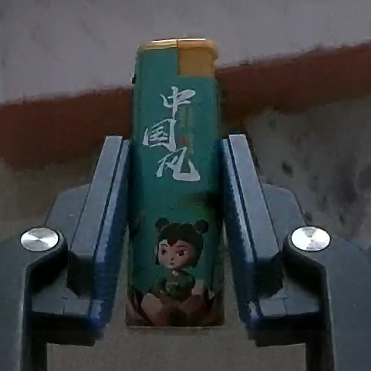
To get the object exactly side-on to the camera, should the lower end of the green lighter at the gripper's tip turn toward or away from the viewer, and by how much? Turn it 16° away from the viewer.
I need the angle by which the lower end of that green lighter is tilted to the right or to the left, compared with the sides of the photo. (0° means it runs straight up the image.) 0°.
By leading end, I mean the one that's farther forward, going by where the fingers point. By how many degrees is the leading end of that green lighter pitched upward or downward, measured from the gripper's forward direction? 41° up.
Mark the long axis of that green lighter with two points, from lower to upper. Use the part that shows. [174, 327] and [175, 38]
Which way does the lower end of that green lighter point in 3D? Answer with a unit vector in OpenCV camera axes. x=0.00, y=0.97, z=-0.25
